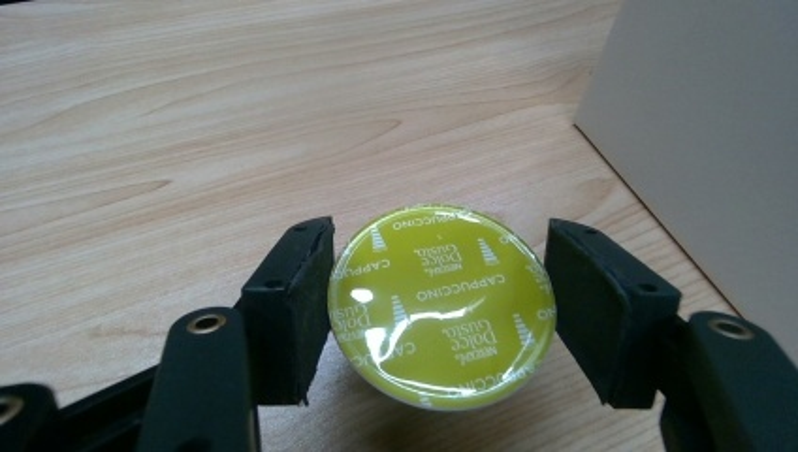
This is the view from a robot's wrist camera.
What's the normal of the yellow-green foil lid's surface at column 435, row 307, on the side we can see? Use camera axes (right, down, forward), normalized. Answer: (0.00, -0.58, -0.81)
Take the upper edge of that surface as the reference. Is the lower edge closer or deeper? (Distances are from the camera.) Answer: closer
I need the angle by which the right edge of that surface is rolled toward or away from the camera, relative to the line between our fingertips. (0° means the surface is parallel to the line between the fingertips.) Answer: 0°
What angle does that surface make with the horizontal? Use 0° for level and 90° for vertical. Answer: 0°
